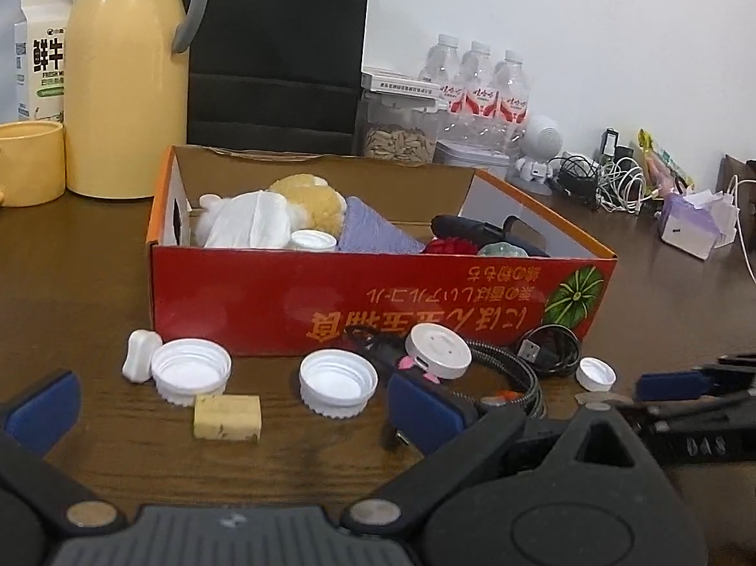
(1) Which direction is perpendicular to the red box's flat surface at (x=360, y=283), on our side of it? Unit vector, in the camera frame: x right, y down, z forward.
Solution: [0.32, 0.52, -0.79]
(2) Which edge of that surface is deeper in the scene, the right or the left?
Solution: Right.
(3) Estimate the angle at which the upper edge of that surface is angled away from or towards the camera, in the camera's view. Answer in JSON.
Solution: {"direction": "towards", "degrees": 33}
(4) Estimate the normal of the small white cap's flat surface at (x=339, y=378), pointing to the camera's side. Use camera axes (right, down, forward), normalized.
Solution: [0.22, -0.85, -0.48]
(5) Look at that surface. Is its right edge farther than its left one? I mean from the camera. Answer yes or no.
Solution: Yes.
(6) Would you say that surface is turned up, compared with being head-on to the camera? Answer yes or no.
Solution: Yes.
